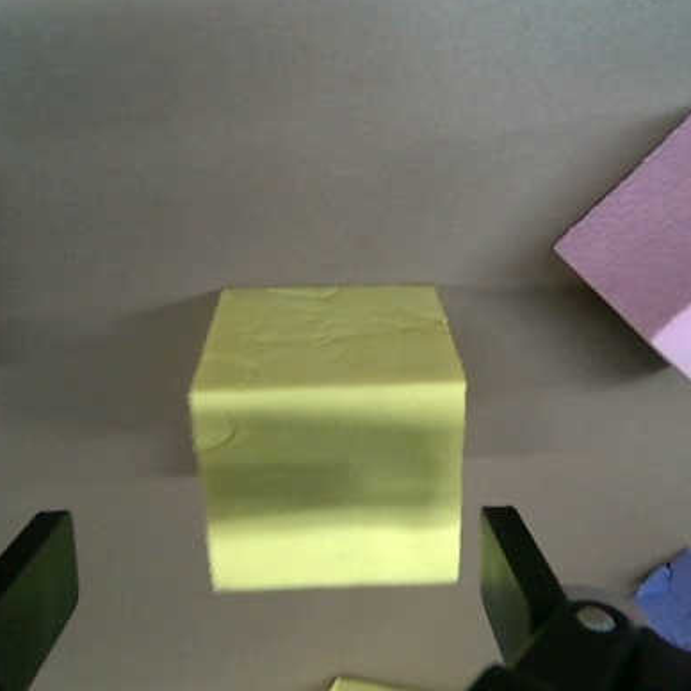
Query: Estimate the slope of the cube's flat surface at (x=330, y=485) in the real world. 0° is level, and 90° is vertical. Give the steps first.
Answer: Normal (right, down, forward): x=0.02, y=0.43, z=-0.90
Up: x=0.04, y=0.48, z=-0.87
Result: 4°.
